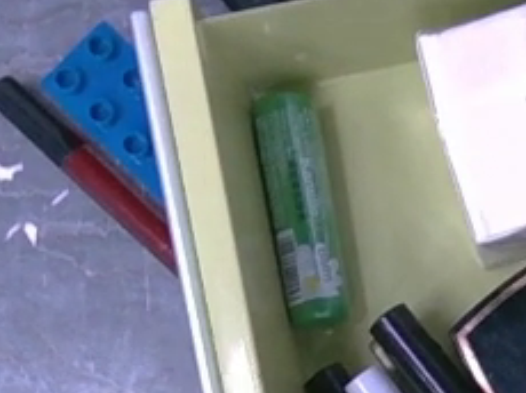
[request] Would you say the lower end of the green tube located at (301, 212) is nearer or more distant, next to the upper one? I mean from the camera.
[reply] nearer
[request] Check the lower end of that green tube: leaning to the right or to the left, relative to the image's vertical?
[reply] right
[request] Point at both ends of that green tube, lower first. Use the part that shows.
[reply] (320, 328) and (280, 91)
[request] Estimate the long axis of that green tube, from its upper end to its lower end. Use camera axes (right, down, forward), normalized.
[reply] x=0.13, y=0.96, z=-0.26
